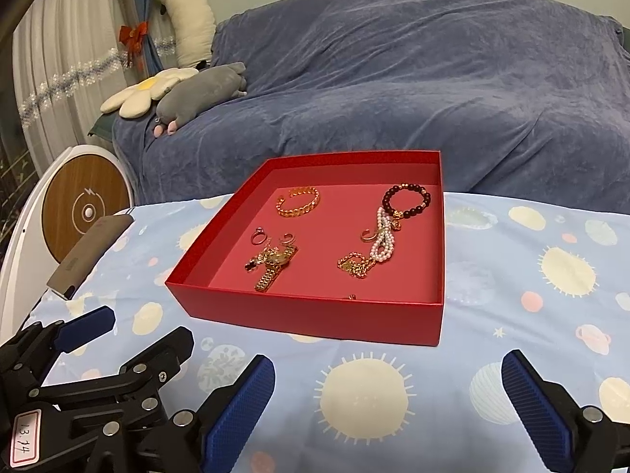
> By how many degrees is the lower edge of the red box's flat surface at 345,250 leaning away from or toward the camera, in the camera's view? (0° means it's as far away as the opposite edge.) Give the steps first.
Normal (right, down, forward): (-0.23, -0.77, -0.60)
Result: 48° toward
